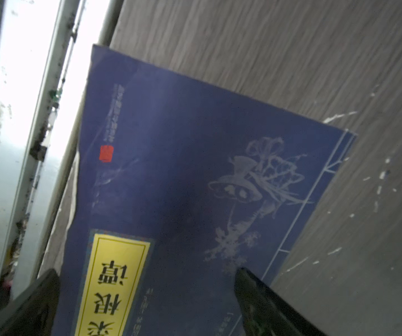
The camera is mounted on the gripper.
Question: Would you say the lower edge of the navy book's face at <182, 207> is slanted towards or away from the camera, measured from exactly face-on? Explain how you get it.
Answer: Normal (right, down, forward): [0.33, 0.31, -0.89]
Result: away

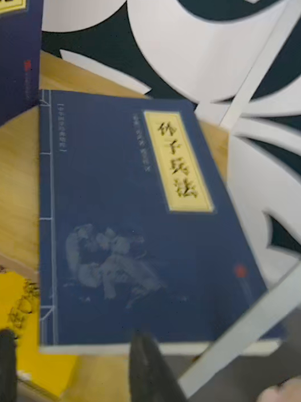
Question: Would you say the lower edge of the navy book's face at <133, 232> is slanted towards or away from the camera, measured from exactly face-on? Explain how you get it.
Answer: Normal (right, down, forward): [0.28, -0.60, -0.75]
Result: towards

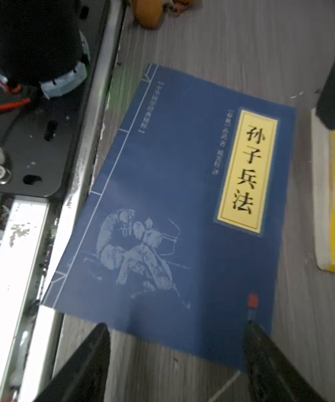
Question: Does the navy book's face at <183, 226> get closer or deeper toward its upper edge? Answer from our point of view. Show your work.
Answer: Normal (right, down, forward): [0.07, -0.34, -0.94]
Result: deeper

